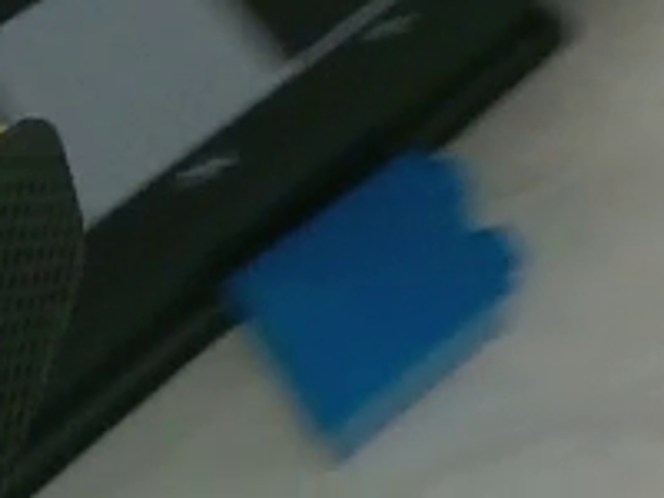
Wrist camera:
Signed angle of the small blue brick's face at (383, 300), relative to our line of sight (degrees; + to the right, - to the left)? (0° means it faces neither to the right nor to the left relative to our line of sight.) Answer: -1
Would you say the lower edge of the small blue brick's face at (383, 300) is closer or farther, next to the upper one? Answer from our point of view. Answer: closer
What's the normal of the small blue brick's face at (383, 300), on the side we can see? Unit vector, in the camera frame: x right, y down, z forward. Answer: x=-0.04, y=-0.27, z=-0.96
